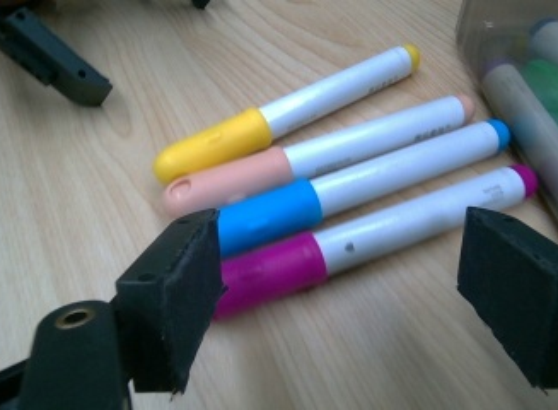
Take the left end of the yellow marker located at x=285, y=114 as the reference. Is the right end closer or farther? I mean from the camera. Farther
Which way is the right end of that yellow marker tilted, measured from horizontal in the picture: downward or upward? Upward
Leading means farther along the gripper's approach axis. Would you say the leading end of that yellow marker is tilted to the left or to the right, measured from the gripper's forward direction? To the right
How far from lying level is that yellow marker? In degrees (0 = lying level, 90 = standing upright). 2°
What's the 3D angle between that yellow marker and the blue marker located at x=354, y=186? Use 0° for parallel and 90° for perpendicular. 11°
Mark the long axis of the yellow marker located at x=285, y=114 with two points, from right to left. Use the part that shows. x=419, y=53 and x=155, y=174
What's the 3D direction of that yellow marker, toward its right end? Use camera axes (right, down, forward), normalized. (0.83, -0.47, 0.30)
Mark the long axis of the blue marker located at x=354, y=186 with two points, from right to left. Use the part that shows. x=507, y=129 and x=215, y=237
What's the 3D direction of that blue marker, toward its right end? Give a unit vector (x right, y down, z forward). (0.92, -0.33, 0.19)
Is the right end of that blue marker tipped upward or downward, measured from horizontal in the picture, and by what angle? Upward by 20°
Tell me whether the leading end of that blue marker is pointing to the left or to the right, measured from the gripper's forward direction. To the right
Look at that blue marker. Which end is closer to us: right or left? The left end
